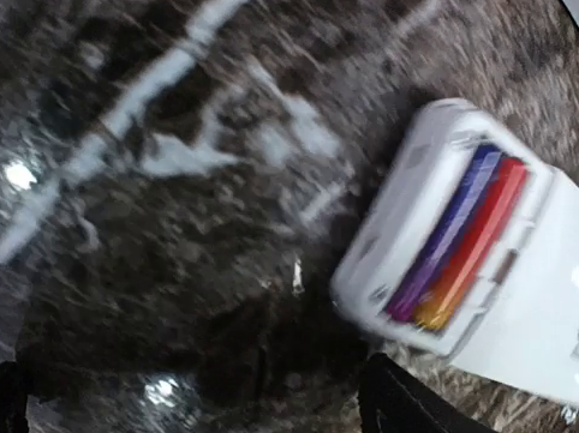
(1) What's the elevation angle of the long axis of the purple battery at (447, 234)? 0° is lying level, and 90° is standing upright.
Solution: 0°
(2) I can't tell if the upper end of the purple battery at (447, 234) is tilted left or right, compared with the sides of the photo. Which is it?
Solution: right
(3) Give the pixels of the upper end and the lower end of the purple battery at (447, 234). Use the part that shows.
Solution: (493, 145) and (392, 318)
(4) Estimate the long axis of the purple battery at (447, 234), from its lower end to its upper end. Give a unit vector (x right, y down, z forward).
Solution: [0.54, -0.84, -0.05]
